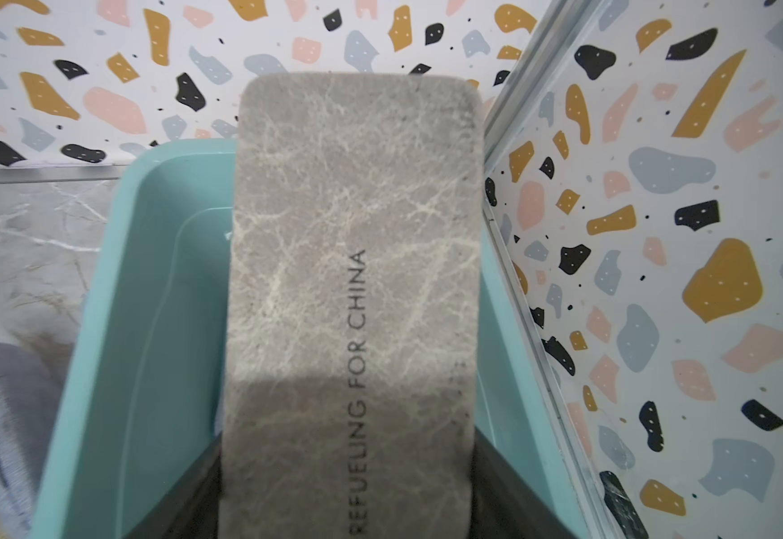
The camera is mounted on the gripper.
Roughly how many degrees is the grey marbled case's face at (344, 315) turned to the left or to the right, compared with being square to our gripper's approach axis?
4° to the right.

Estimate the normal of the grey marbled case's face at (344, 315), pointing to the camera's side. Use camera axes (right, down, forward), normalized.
[0.19, -0.09, -0.98]

